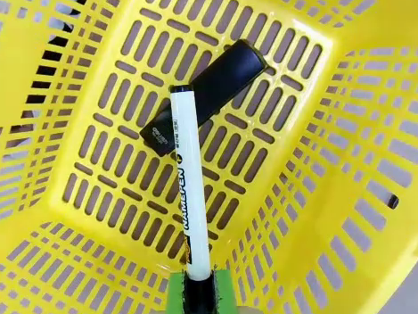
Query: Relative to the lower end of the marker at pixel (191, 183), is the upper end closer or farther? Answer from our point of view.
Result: Closer.
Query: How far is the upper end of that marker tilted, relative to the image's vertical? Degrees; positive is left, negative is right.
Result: 6
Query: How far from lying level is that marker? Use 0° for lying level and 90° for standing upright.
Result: 1 deg.
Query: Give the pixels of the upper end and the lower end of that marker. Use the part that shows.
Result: (181, 85) and (200, 280)
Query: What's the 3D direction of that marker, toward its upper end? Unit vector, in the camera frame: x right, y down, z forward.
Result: x=-0.08, y=-0.98, z=-0.18
